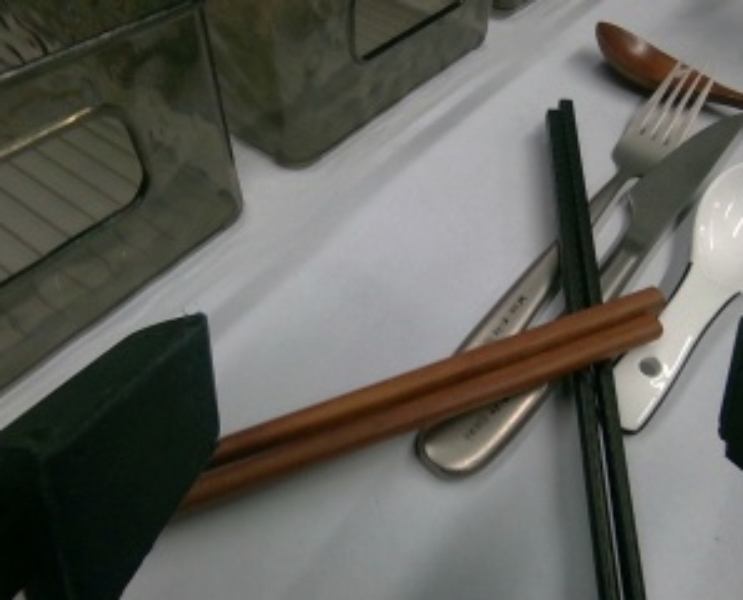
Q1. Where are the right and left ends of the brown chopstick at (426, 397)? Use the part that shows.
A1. (666, 306) and (176, 491)

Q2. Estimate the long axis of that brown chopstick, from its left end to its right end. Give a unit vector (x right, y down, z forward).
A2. [0.94, -0.31, 0.15]

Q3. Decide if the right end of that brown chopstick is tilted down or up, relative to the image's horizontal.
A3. Up.

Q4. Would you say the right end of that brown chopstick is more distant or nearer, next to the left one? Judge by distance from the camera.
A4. More distant.

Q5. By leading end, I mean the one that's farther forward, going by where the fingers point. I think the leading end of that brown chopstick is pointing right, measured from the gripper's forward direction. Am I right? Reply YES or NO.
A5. YES

